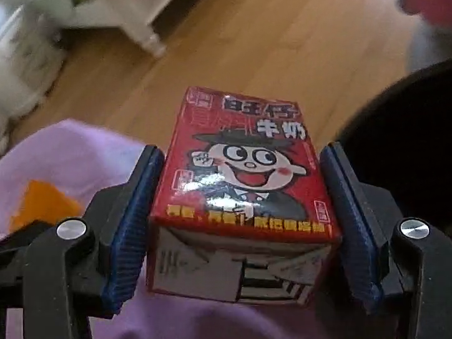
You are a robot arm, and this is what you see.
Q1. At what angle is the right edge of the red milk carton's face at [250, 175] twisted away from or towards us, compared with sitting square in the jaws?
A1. 6 degrees away from us

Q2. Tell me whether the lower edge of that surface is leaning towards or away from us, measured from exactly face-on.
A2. towards us

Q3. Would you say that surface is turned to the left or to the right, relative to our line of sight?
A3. to the right

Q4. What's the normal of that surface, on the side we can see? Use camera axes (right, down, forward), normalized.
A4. [0.09, -0.82, -0.57]

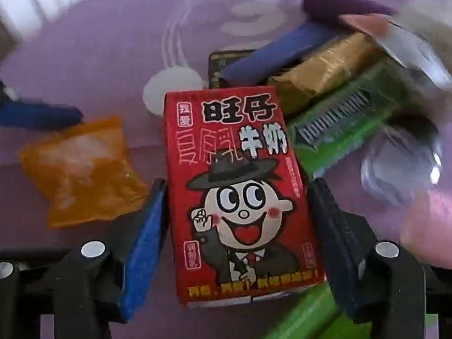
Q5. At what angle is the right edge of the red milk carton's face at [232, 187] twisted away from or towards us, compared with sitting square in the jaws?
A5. 1 degree away from us

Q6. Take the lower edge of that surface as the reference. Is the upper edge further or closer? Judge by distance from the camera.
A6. further

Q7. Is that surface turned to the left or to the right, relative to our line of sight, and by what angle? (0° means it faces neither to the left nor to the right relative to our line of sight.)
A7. 1 degree to the right

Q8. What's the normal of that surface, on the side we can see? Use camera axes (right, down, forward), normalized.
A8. [0.00, -0.42, -0.91]

